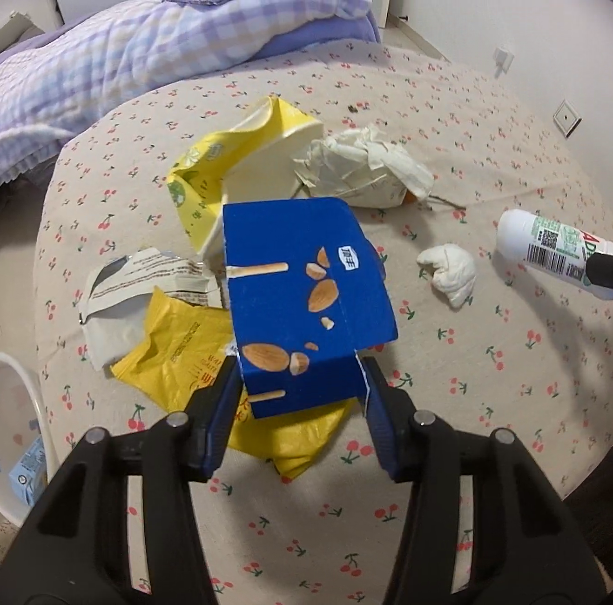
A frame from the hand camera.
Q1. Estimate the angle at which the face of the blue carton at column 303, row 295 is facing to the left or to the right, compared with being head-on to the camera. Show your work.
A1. Normal (right, down, forward): x=0.14, y=-0.41, z=-0.90
Result: To the right by 8°

